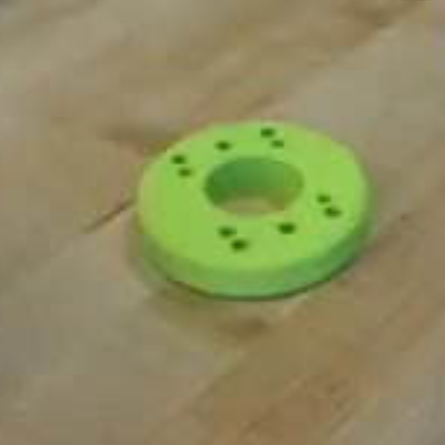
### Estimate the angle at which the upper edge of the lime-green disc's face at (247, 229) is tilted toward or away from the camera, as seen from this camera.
away from the camera by 47 deg

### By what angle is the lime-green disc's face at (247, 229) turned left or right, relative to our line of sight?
left by 6 deg

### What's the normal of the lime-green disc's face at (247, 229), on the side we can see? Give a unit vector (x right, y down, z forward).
[-0.08, -0.74, -0.67]

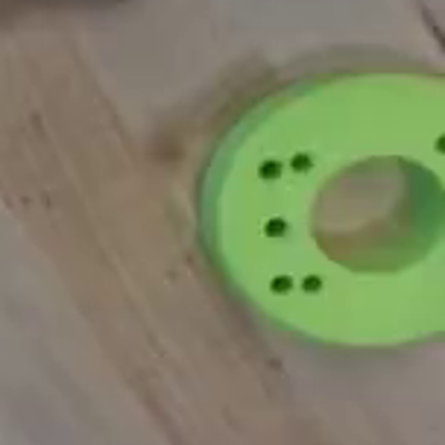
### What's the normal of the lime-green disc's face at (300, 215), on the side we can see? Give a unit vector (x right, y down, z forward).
[0.35, 0.22, -0.91]

